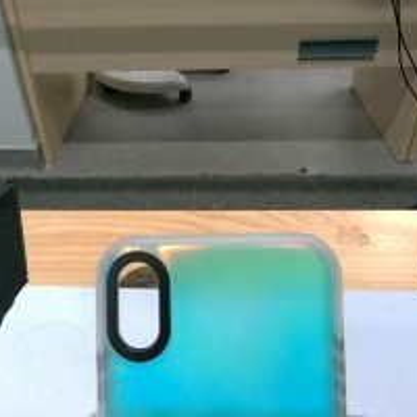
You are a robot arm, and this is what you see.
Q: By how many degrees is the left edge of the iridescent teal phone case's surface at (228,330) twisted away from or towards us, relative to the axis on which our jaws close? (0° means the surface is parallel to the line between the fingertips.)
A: away by 1 degree
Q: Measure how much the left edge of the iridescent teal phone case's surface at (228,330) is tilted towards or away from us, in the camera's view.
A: towards by 4 degrees
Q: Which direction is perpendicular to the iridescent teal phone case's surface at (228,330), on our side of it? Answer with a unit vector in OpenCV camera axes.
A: [0.03, 0.04, -1.00]
